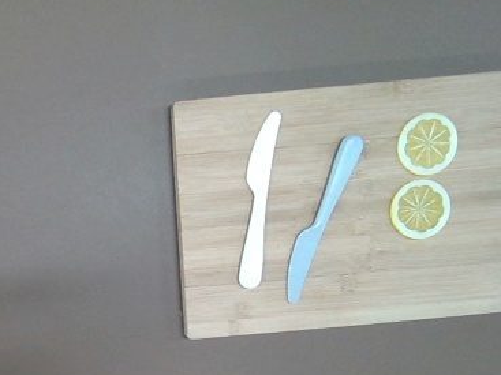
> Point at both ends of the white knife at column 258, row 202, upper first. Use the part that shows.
column 266, row 111 and column 249, row 288
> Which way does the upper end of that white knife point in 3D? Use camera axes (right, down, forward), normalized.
x=0.06, y=-0.99, z=0.08
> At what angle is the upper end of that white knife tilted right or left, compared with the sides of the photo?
5° right
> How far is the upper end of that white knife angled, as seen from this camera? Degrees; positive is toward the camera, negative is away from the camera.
-3
